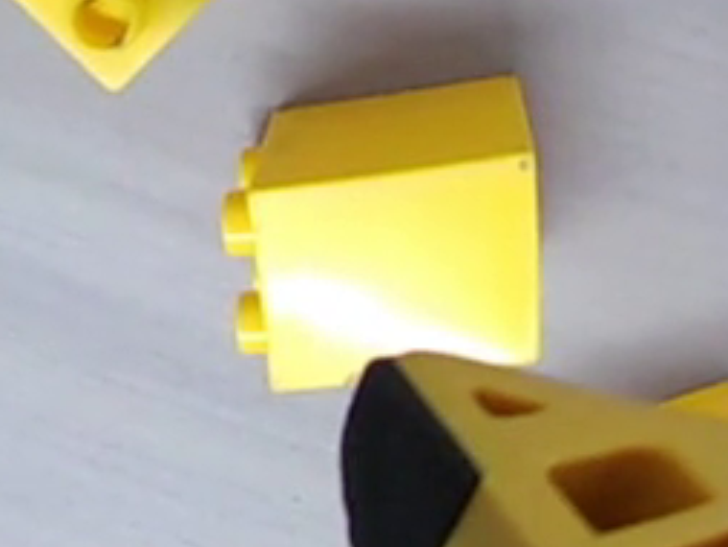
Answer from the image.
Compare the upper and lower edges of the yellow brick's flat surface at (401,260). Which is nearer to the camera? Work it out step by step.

Normal (right, down, forward): (-0.03, 0.47, -0.88)
Result: the upper edge

